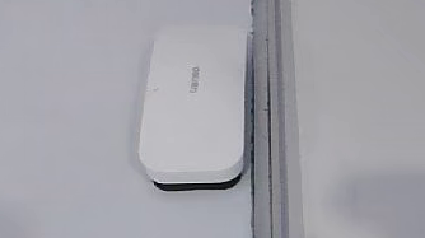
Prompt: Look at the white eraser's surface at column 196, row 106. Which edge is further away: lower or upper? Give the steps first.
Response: Normal (right, down, forward): [-0.12, -0.68, -0.72]
Result: Upper.

